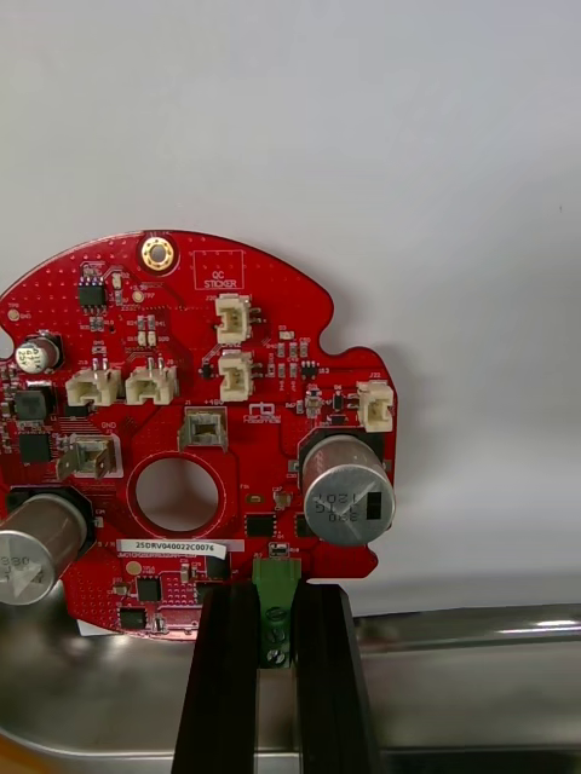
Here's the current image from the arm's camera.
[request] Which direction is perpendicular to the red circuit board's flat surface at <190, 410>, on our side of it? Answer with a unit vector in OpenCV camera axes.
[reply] [0.02, 0.30, -0.95]
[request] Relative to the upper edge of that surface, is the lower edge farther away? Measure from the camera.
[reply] yes
